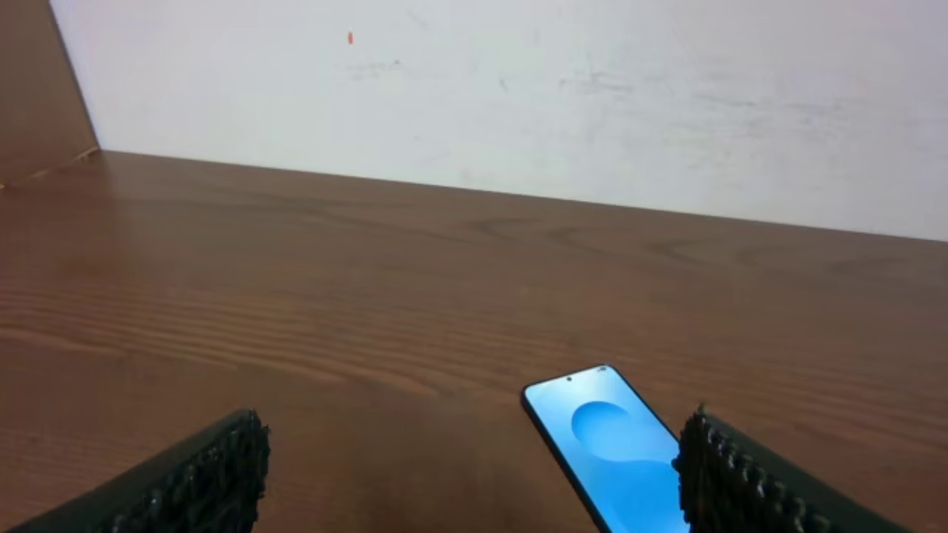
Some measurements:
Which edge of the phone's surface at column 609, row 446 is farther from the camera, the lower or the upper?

upper

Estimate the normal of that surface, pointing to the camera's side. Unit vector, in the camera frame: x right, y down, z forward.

[0.07, -0.84, -0.53]

